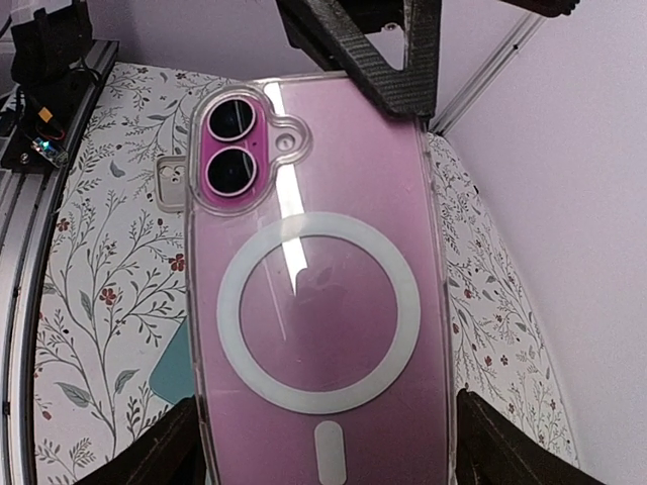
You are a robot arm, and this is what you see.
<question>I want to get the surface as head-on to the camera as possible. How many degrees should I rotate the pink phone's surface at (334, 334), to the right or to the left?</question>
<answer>turn it 4 degrees left</answer>
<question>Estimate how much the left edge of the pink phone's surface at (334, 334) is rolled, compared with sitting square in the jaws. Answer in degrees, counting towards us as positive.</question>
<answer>4</answer>
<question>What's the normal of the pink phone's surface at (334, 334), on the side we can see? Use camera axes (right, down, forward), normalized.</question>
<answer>[0.04, -0.26, -0.96]</answer>
